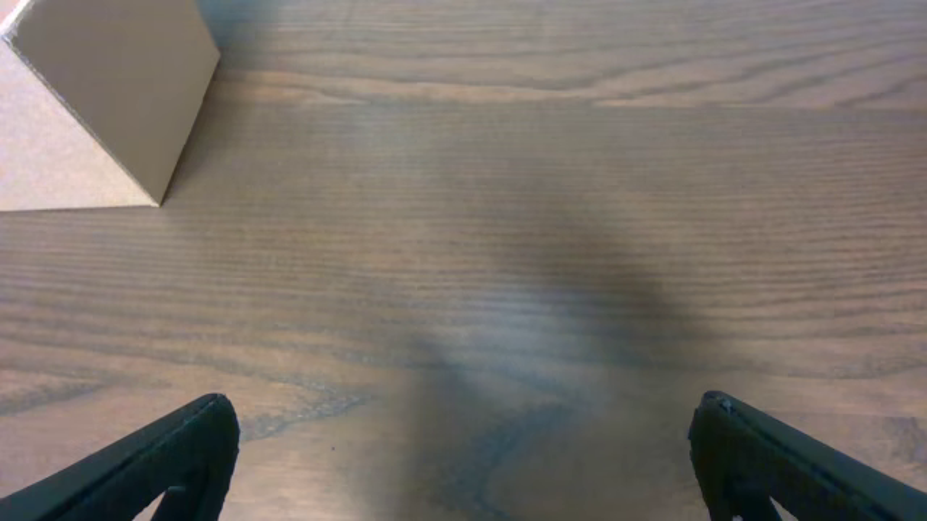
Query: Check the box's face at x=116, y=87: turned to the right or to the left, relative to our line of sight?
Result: Right
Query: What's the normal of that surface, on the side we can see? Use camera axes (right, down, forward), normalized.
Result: x=1.00, y=-0.02, z=0.02
